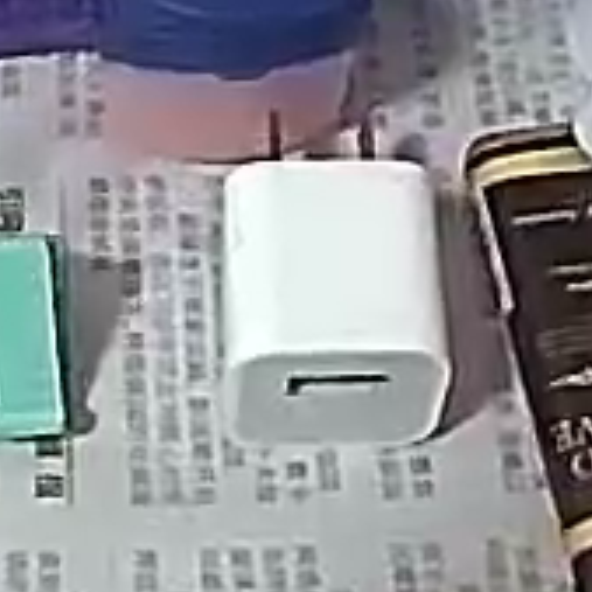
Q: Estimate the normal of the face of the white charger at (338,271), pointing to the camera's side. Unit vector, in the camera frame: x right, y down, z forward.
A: x=0.00, y=-0.47, z=-0.88
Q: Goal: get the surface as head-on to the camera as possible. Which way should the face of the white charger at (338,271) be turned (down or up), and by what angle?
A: Turn it 29° down
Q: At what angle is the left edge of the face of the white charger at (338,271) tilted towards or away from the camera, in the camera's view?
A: 1° towards the camera
